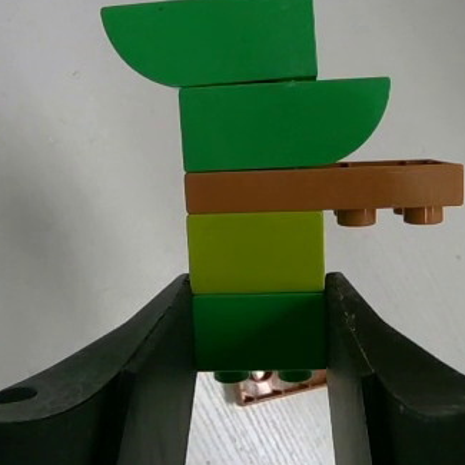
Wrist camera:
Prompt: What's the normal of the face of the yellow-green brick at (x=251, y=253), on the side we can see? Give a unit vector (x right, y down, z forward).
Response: [-0.13, 0.21, -0.97]

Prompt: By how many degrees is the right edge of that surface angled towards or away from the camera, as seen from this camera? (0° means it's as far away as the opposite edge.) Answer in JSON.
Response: {"direction": "towards", "degrees": 6}

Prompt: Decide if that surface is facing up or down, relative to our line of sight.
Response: Down

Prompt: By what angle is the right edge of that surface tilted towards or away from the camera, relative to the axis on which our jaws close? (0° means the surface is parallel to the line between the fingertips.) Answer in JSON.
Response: {"direction": "towards", "degrees": 2}

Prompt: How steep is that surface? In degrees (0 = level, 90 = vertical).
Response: 35 degrees

